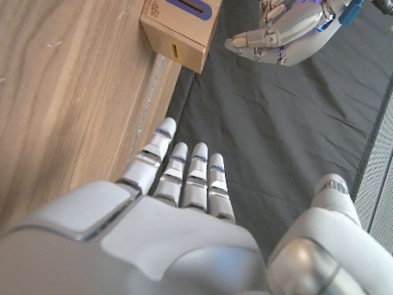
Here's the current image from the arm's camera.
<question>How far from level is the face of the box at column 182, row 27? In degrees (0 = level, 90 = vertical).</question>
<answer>88 degrees</answer>
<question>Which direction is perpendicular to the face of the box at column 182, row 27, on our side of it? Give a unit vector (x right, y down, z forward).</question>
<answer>[0.03, 0.08, -1.00]</answer>
